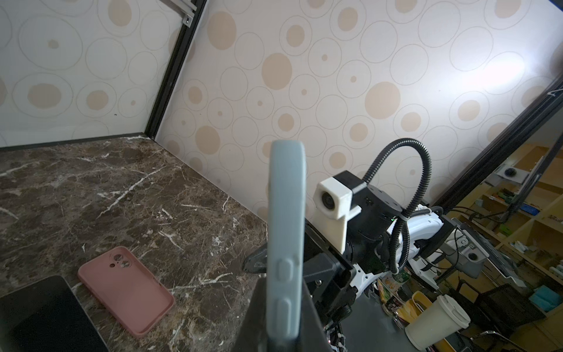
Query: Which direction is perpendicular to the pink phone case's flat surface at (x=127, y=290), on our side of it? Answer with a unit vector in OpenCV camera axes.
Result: (0.55, -0.77, -0.32)
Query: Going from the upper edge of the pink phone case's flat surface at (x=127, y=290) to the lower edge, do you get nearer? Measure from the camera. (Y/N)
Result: Y
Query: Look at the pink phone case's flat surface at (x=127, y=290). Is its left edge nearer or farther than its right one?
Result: nearer
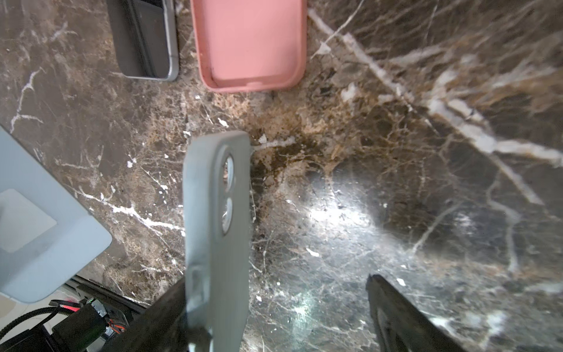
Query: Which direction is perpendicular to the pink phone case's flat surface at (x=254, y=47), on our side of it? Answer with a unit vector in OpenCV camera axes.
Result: (-0.43, 0.30, -0.85)
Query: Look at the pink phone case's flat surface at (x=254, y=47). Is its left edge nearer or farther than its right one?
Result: farther
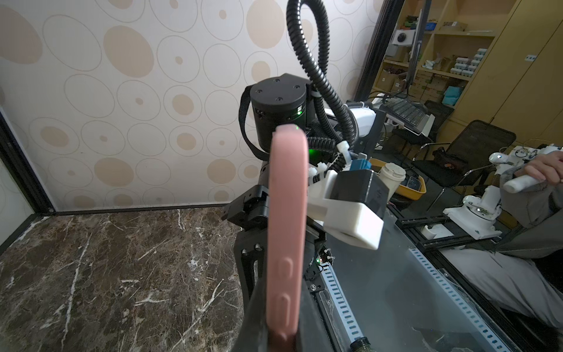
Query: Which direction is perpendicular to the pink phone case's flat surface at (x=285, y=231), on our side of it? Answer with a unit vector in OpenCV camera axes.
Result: (-0.03, 0.20, -0.98)
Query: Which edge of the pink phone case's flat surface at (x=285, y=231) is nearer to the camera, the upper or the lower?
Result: upper
